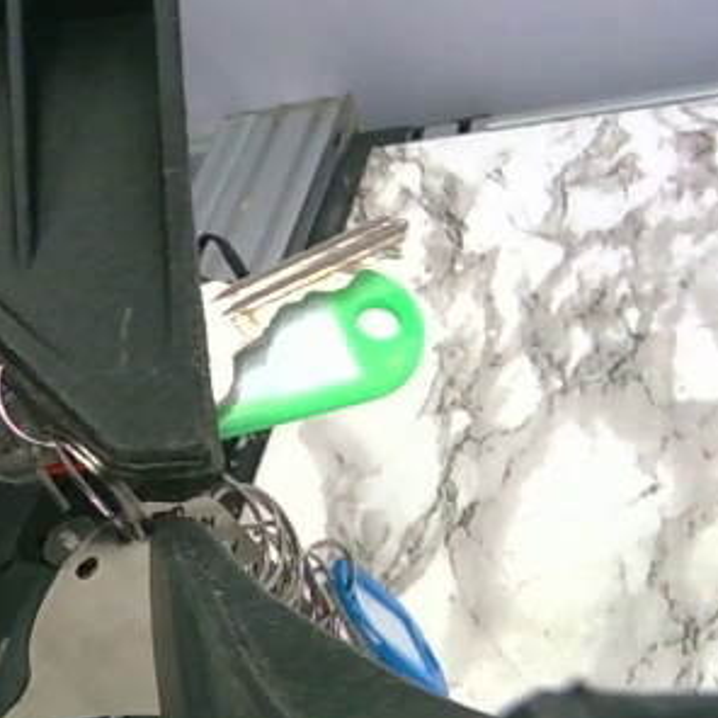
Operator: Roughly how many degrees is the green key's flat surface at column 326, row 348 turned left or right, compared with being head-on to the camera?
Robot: right by 10°
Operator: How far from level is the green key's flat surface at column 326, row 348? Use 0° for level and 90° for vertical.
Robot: 35°
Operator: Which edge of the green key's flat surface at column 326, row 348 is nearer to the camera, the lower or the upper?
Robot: lower
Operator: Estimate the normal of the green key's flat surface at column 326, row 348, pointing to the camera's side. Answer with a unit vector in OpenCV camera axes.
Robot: x=0.20, y=-0.36, z=-0.91
